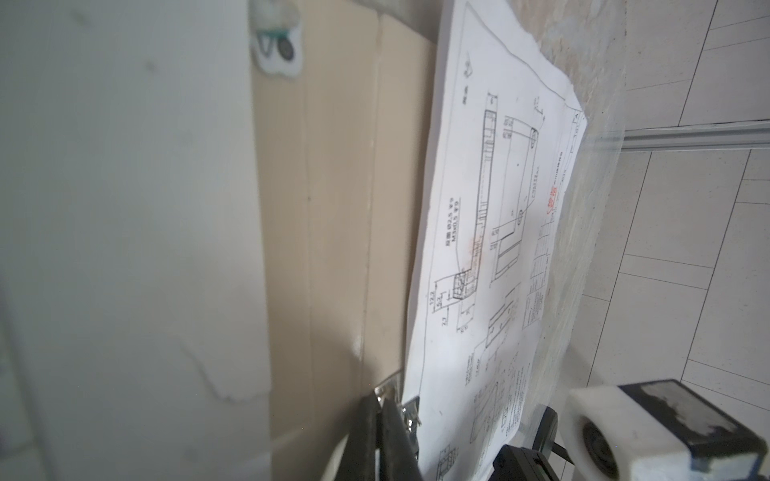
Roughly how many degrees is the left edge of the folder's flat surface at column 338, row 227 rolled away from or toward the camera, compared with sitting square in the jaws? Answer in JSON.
{"direction": "toward", "degrees": 42}
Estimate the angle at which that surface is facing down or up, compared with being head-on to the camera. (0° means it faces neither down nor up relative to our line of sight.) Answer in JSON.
{"direction": "down", "degrees": 11}
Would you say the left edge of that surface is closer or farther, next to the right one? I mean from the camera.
closer
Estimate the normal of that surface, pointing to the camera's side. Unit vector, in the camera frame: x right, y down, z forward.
[0.71, 0.19, -0.68]
